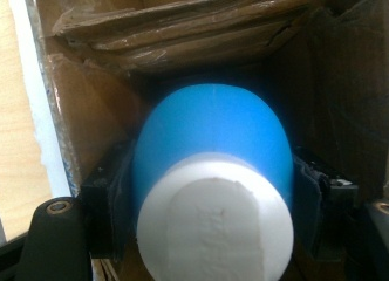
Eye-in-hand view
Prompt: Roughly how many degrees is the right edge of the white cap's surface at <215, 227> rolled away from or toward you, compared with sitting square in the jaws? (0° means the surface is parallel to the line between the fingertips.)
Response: 6° toward

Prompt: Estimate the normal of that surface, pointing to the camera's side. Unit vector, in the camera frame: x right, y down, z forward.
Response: [-0.06, -0.07, -1.00]

